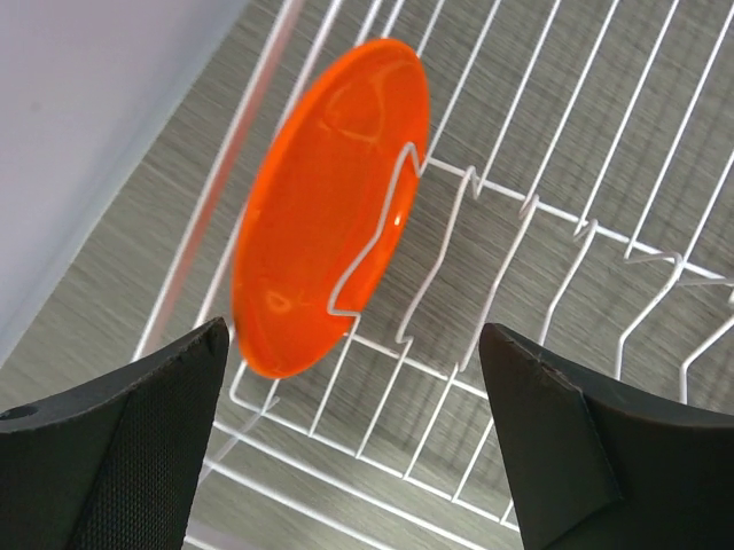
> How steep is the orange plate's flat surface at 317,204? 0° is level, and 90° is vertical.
72 degrees
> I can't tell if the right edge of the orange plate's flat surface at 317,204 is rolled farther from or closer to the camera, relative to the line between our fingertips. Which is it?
farther from the camera
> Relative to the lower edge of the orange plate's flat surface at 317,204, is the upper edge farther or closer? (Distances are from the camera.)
closer
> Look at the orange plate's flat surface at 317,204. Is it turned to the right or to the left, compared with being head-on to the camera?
to the right
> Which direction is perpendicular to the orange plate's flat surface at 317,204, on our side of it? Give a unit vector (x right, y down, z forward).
(0.84, 0.40, -0.37)
